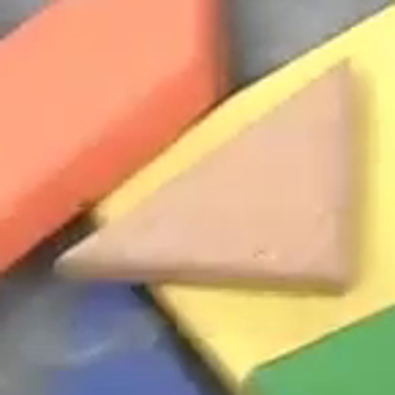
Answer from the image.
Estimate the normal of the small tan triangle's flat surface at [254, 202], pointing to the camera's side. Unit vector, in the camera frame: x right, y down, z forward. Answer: (-0.01, -0.36, -0.93)
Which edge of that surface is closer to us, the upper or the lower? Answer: lower
